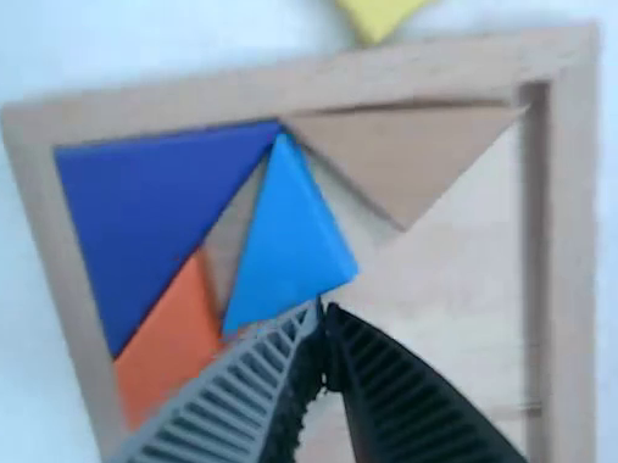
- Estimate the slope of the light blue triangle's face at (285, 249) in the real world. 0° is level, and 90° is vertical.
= 1 degree
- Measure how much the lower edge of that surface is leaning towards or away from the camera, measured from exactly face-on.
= 24 degrees away from the camera
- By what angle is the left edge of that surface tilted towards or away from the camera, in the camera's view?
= 9 degrees away from the camera
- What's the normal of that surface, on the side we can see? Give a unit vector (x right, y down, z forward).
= (-0.11, 0.37, -0.92)
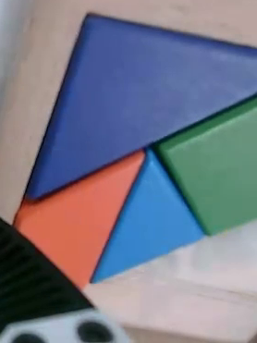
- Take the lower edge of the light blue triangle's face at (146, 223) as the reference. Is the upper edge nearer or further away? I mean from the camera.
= Nearer
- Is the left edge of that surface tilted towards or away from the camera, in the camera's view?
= Towards the camera
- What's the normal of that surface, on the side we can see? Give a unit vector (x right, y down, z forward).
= (0.26, 0.61, -0.75)
